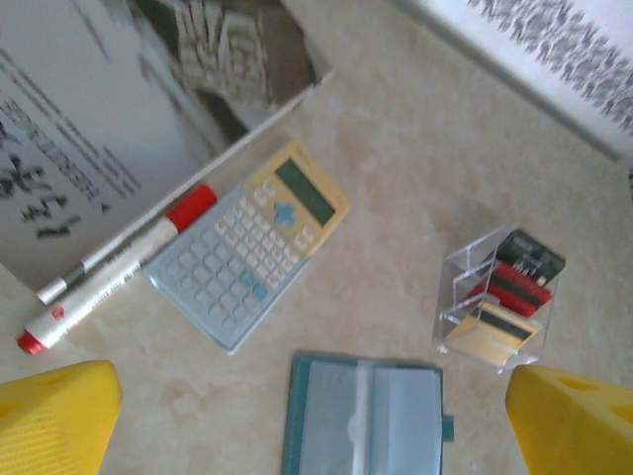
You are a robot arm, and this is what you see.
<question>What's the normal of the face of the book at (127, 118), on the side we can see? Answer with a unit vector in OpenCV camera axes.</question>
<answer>x=0.53, y=-0.20, z=-0.82</answer>
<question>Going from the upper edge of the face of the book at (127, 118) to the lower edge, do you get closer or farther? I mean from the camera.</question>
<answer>Closer</answer>
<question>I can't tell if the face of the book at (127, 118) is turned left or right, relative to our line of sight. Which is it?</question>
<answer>Right</answer>
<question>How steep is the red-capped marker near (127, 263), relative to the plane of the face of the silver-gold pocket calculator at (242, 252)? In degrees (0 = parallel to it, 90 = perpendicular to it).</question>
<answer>1 deg</answer>
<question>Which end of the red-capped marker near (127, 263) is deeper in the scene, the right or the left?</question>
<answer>Right</answer>
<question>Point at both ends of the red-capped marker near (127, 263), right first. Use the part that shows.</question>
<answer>(212, 190) and (24, 351)</answer>
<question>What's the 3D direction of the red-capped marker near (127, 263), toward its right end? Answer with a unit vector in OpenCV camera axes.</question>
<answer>x=0.56, y=-0.65, z=0.52</answer>
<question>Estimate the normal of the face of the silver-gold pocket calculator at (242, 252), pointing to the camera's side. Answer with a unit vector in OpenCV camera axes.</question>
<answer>x=0.53, y=-0.22, z=-0.82</answer>
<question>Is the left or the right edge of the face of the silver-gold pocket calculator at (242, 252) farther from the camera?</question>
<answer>Right</answer>
